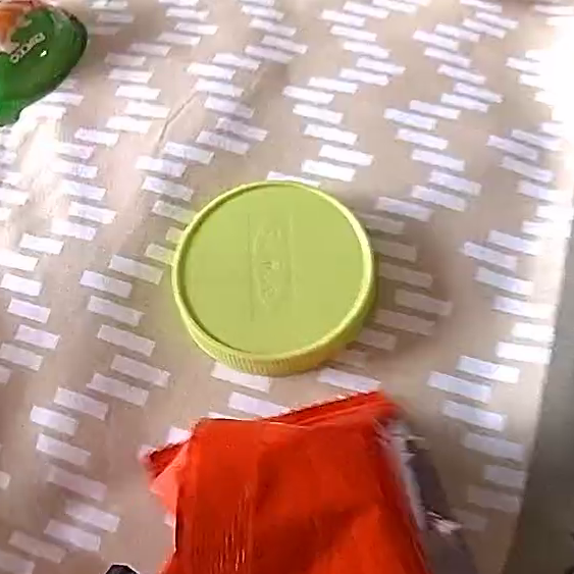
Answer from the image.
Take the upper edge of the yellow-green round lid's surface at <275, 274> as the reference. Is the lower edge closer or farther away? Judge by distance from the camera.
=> closer
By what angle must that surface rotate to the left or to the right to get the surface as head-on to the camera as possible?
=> turn it to the right by 5 degrees
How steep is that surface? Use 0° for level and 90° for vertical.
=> 1 degree
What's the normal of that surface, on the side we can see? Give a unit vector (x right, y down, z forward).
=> [-0.07, -0.39, -0.92]
